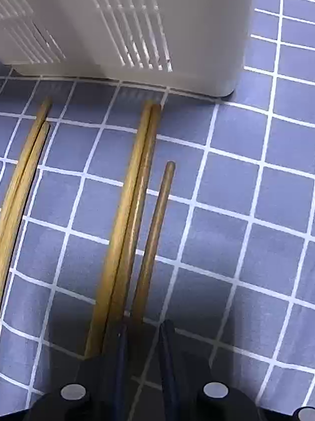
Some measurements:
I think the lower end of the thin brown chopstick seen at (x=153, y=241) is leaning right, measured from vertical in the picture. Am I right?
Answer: No
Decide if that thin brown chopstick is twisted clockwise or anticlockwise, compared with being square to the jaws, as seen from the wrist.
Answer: Clockwise
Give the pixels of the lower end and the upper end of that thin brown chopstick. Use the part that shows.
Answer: (x=135, y=321) and (x=170, y=161)
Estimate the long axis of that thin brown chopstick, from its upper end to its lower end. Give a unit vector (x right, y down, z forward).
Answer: (-0.21, 0.96, -0.18)
